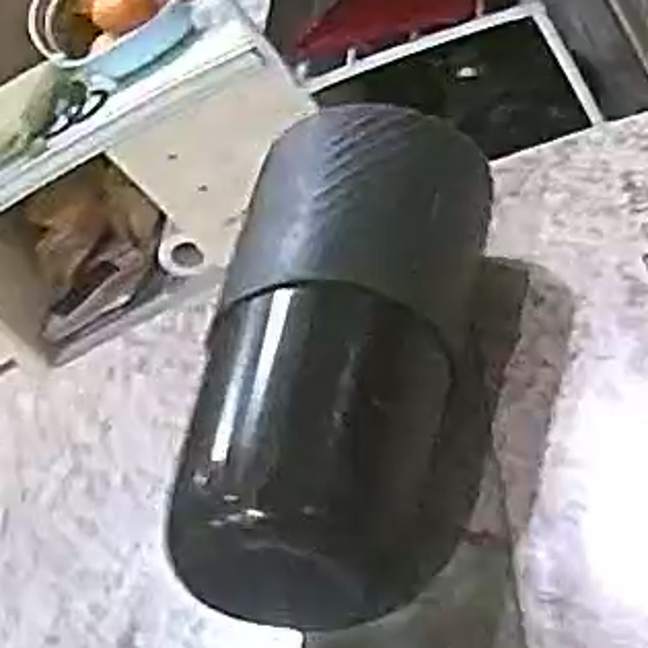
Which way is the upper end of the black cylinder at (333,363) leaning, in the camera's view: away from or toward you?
away from me

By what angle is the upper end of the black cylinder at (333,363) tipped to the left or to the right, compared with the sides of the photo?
to the right by 12°

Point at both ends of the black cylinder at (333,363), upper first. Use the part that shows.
(391,107) and (282,627)

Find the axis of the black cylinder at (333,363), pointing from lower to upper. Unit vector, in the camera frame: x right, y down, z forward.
x=0.15, y=-0.79, z=0.60

